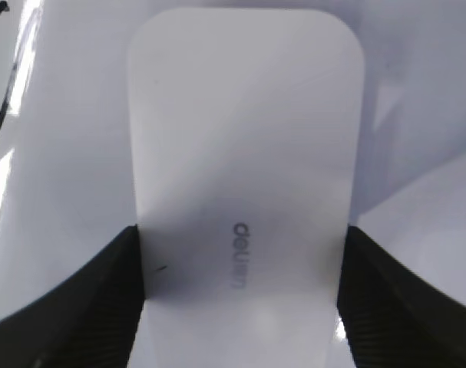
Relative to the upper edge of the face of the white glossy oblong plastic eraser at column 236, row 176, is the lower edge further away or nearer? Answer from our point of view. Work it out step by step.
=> Normal (right, down, forward): [-0.02, 0.35, -0.94]
Result: Further away
